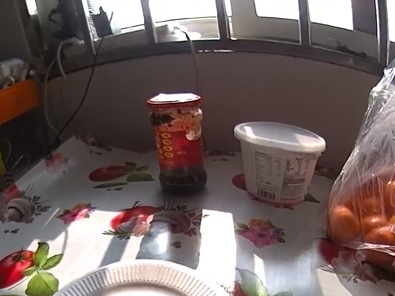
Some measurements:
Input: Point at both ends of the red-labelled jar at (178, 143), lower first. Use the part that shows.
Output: (185, 195) and (171, 92)
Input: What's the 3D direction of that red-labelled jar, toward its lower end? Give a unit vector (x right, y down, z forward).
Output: [0.08, 0.95, 0.31]
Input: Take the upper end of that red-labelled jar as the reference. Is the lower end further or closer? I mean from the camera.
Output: Further.
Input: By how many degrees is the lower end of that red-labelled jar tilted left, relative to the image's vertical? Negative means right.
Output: -8
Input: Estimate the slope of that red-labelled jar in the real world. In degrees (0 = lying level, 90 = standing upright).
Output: 89°.
